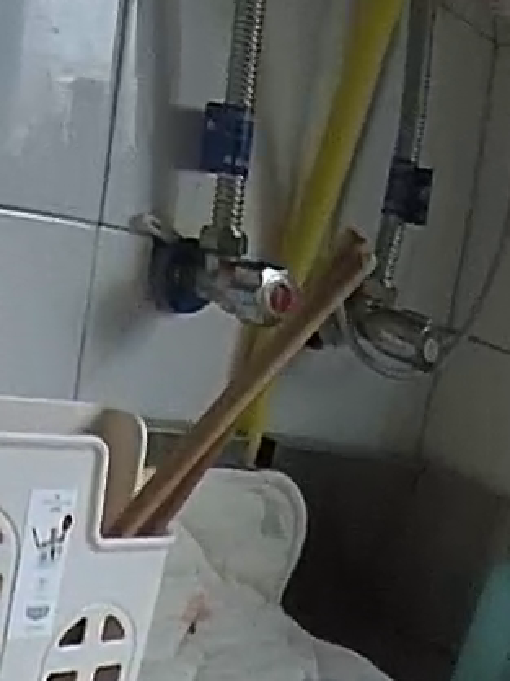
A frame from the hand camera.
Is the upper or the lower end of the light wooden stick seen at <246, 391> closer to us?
Upper
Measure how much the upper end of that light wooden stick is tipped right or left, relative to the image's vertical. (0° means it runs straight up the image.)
Right by 39 deg
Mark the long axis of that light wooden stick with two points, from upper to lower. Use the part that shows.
<368, 242> and <122, 544>
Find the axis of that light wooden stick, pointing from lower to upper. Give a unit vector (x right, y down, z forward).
[0.58, -0.75, -0.31]
